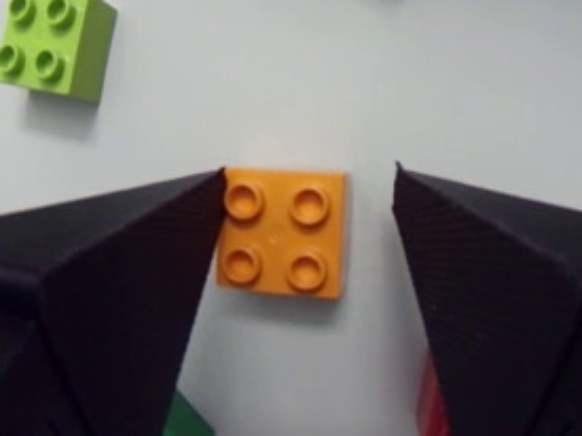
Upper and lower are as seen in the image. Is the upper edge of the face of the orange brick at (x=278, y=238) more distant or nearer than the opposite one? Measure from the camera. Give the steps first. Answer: Normal (right, down, forward): [-0.10, 0.10, -0.99]
Result: Nearer
